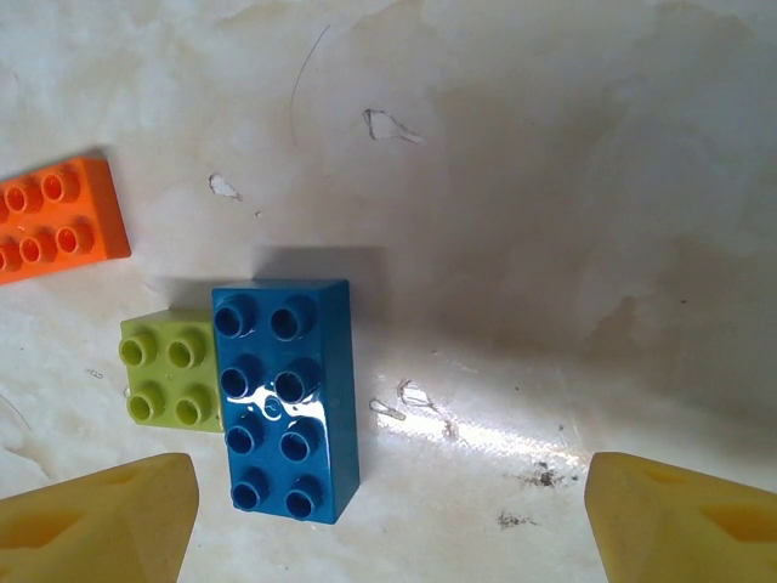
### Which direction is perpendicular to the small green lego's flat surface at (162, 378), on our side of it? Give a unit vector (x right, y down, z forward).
(-0.26, 0.12, -0.96)

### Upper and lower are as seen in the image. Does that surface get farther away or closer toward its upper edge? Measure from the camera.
Closer

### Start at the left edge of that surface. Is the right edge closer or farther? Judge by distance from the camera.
Closer

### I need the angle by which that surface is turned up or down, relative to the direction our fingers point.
Up by 18°

